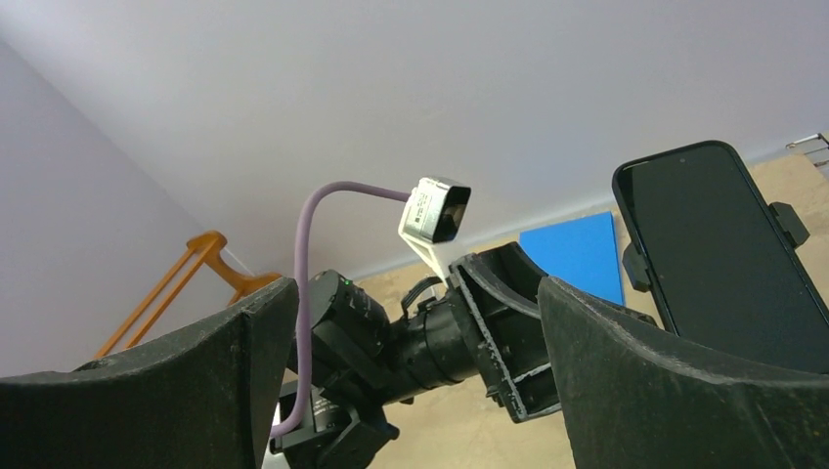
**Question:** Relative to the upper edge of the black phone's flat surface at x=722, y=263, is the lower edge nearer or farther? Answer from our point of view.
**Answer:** nearer

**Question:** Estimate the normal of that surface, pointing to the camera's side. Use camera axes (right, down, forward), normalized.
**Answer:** x=-0.30, y=-0.36, z=-0.88

